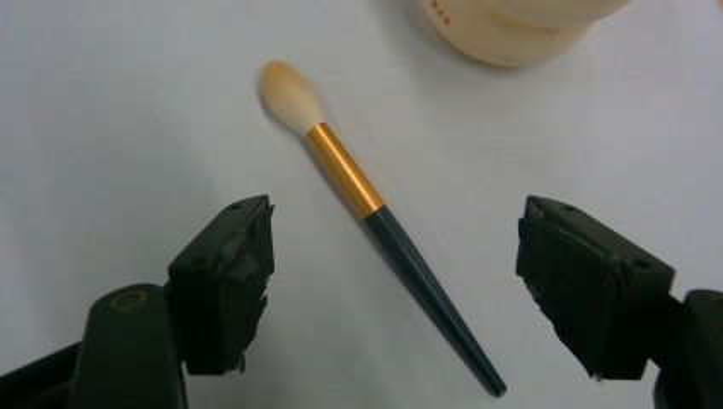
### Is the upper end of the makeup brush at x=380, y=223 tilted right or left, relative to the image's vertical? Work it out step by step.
Ends: upper x=267, y=64; lower x=502, y=395
Result: Left.

